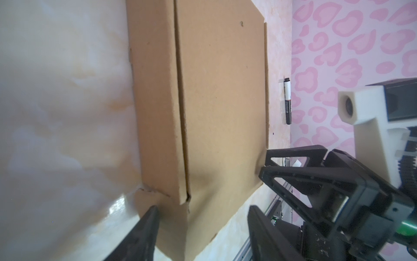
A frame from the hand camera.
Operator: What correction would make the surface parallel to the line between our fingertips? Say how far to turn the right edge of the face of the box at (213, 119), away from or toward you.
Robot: turn it toward me by 48 degrees
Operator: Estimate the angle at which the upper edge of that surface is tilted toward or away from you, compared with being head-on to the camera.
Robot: toward me by 2 degrees
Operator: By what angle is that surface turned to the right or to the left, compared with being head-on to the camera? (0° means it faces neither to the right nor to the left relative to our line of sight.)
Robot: to the right by 53 degrees
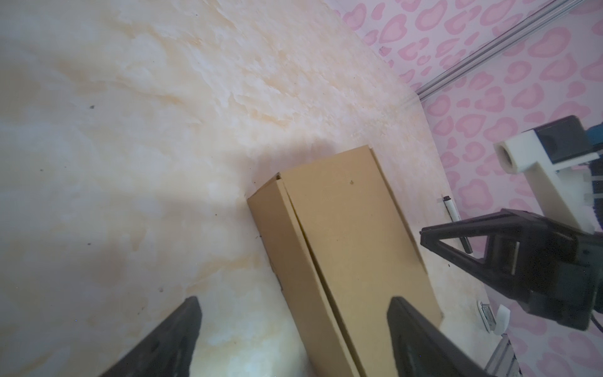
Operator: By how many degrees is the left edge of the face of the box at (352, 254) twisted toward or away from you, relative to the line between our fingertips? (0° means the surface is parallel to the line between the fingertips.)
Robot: toward me by 36 degrees
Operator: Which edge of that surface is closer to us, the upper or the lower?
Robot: the lower edge
